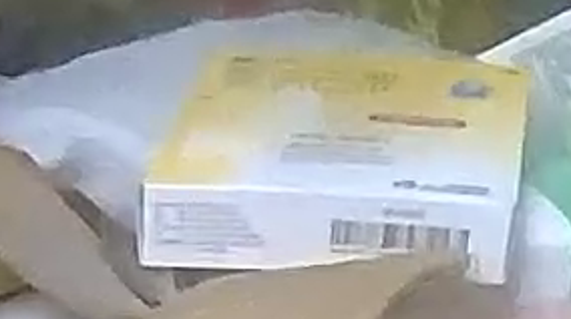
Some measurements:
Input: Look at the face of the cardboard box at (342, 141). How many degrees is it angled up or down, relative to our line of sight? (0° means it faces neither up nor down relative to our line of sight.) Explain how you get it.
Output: Normal (right, down, forward): [0.03, -0.88, -0.48]
Result: up by 62°
